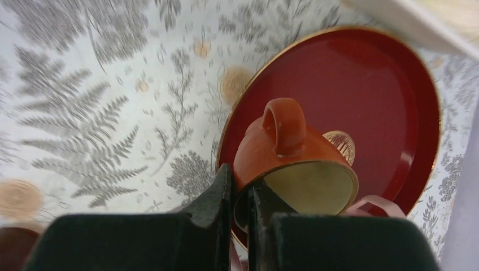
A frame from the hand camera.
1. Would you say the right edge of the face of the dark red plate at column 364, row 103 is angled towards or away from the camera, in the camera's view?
away
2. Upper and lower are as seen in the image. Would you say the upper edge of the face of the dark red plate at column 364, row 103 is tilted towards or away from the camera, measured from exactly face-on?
towards
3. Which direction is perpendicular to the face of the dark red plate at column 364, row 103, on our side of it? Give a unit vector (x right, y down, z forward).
[0.26, 0.25, -0.93]
